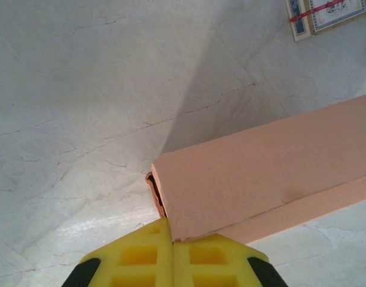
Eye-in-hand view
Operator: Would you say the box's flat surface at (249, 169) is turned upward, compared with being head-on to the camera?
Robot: yes
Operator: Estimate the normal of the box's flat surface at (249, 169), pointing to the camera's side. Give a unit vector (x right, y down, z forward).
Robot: [-0.10, -0.75, -0.65]
